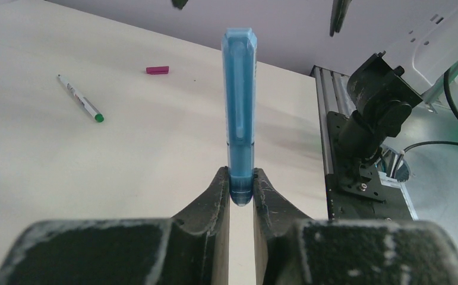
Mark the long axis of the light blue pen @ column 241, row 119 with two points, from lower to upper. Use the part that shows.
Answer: column 242, row 205 and column 239, row 28
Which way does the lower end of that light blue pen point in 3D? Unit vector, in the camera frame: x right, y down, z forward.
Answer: x=0.04, y=0.88, z=0.48
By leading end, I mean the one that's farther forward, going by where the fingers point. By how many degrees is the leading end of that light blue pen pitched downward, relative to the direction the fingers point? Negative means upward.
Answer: -68
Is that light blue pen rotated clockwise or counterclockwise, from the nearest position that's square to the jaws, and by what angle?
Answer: 0°
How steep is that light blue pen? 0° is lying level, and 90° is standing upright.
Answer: 71°
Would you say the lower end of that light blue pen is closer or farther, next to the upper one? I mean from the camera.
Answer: farther
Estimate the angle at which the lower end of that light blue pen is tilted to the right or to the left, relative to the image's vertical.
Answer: 1° to the right
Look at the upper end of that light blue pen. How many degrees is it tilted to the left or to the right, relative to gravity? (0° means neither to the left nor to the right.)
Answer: 15° to the left
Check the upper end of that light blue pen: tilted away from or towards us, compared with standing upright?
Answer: away from us
